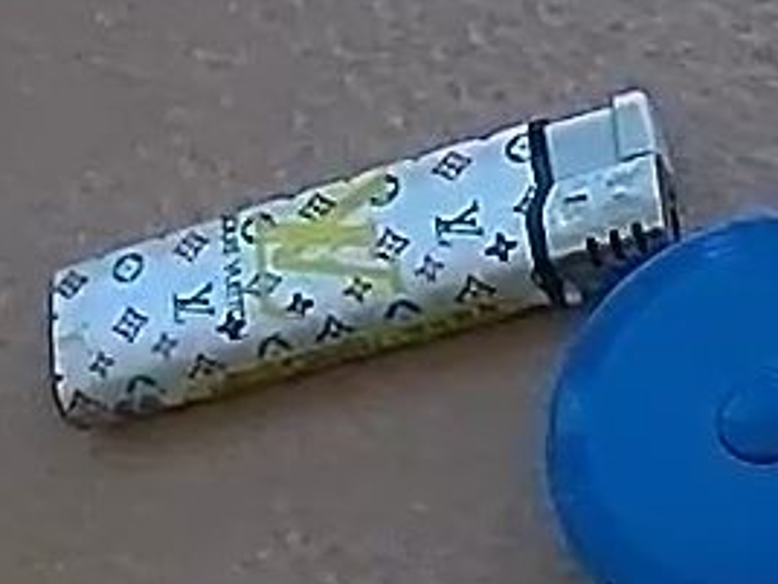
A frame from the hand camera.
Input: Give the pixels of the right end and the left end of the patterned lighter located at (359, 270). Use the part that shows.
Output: (675, 175) and (44, 366)
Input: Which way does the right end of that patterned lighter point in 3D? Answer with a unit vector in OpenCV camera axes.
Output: [0.92, -0.28, -0.26]
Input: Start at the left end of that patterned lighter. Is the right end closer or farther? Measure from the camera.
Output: Closer
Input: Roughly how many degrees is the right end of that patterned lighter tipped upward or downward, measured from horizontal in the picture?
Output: 17 degrees upward
